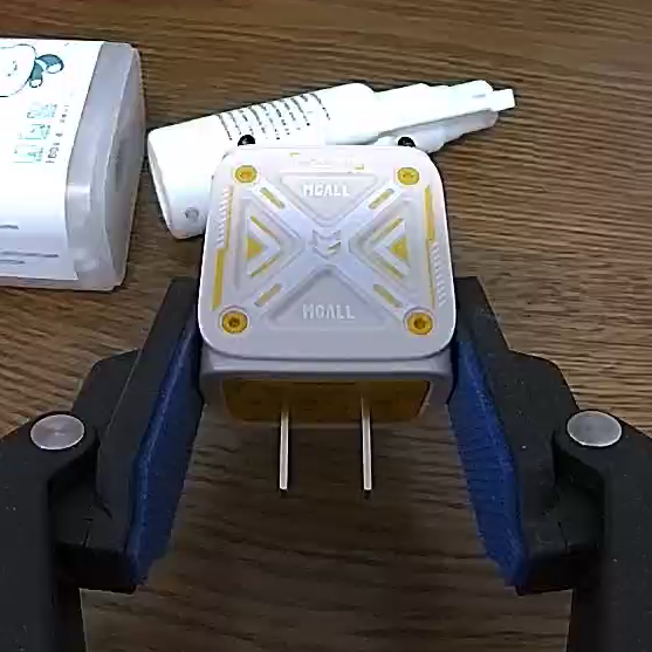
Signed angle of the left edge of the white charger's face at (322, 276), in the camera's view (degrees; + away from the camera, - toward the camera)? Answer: 1
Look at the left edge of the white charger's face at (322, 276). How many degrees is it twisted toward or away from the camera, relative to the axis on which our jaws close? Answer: 1° away
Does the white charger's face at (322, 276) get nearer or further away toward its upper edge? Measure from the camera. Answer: further away
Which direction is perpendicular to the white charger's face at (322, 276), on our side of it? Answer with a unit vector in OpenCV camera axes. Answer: [-0.01, -0.39, -0.92]
